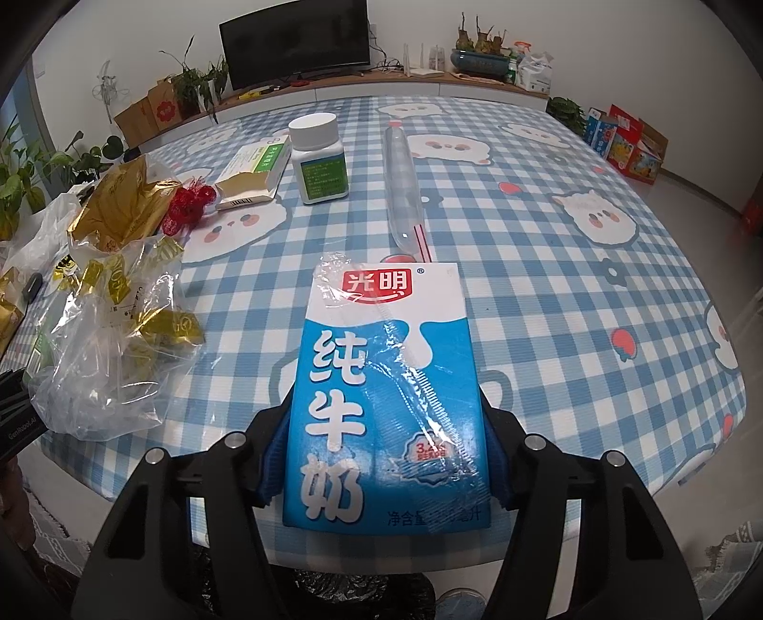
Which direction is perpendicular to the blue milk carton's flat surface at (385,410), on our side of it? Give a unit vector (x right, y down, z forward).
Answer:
[-0.02, -0.61, -0.79]
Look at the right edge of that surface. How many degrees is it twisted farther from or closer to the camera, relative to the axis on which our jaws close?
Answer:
0°
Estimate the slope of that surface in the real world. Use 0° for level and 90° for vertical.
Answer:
3°
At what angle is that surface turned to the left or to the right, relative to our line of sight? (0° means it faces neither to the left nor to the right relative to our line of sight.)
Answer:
1° left
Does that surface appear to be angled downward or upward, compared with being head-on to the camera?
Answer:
up
